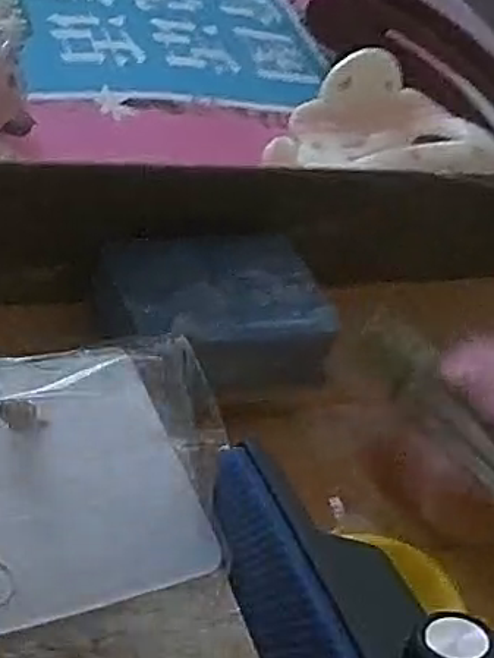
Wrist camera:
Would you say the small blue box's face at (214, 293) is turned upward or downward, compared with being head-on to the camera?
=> Up
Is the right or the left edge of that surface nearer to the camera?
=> Left
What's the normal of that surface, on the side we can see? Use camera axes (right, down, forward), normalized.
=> (0.33, -0.62, -0.71)
